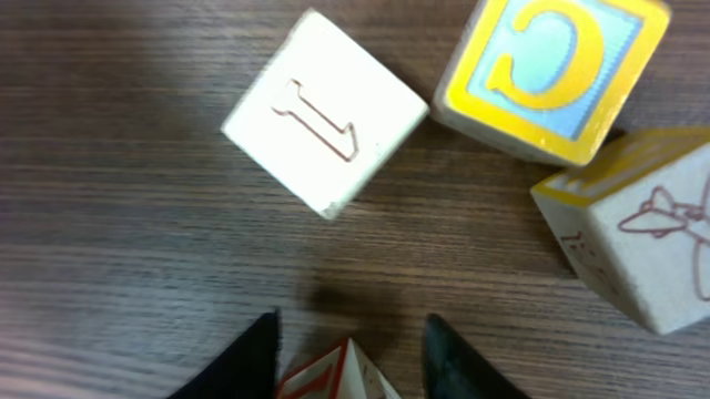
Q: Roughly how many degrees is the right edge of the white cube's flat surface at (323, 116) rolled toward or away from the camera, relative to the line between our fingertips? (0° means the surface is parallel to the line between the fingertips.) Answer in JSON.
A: {"direction": "toward", "degrees": 6}
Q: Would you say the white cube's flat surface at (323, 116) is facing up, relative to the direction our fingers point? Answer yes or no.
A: Yes
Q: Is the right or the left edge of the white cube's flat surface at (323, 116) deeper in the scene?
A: Left
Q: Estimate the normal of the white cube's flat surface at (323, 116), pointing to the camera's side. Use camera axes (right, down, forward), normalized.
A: [-0.10, 0.14, -0.98]
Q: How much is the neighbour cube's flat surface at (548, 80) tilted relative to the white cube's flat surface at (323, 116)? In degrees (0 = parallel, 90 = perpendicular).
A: 1 deg
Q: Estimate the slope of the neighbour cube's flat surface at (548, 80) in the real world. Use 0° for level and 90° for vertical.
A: 1 deg
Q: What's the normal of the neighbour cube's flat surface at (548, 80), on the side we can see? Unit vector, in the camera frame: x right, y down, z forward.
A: [-0.11, 0.14, -0.98]
